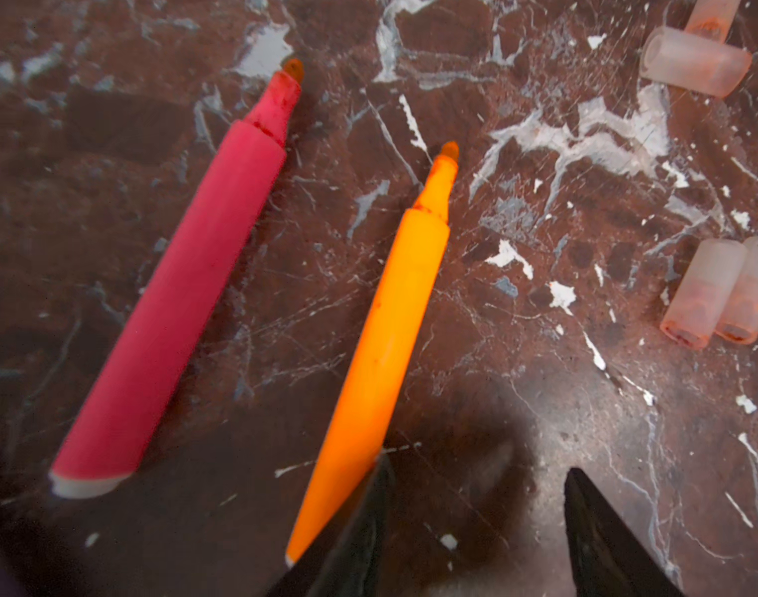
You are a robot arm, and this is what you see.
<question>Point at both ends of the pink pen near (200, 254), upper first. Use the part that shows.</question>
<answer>(299, 61) and (75, 498)</answer>
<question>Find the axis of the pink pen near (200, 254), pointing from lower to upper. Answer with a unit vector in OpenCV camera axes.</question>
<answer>(0.39, -0.92, 0.04)</answer>
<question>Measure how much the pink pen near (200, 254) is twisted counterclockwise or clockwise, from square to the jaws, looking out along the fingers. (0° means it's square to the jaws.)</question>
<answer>CW by 26°</answer>
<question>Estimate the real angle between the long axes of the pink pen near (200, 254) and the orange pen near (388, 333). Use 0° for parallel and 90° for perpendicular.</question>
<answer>3°</answer>
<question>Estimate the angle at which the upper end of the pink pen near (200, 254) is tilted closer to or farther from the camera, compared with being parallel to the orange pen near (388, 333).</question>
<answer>Closer by 3°</answer>
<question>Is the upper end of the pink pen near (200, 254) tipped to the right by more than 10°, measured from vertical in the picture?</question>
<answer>Yes</answer>
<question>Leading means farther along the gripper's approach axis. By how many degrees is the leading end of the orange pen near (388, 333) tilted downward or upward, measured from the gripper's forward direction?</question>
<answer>Up by 53°</answer>
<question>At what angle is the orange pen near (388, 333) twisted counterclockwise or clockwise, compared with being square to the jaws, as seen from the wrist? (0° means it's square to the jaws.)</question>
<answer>CW by 23°</answer>
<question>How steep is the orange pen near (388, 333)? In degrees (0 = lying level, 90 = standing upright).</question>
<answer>2°</answer>
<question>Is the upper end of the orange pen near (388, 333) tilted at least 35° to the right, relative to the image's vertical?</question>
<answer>No</answer>
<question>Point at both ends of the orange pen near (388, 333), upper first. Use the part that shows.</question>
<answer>(455, 143) and (305, 569)</answer>
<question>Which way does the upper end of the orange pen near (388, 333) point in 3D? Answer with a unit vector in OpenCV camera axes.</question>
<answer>(0.35, -0.93, 0.08)</answer>
